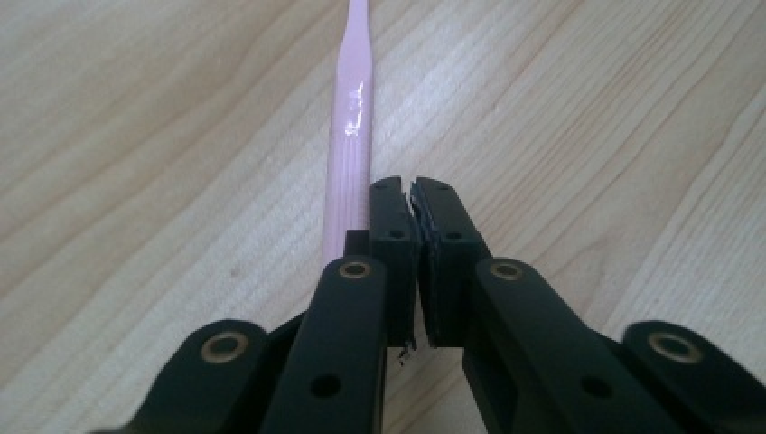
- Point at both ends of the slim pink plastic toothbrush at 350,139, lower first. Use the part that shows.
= 340,264 and 361,0
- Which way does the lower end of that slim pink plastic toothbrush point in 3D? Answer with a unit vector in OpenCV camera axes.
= [-0.05, 0.97, -0.22]
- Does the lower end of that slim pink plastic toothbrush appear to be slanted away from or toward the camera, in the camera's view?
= Toward the camera.
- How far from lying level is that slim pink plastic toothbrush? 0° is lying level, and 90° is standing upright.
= 0°.
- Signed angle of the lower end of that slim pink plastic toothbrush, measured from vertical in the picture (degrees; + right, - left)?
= -5
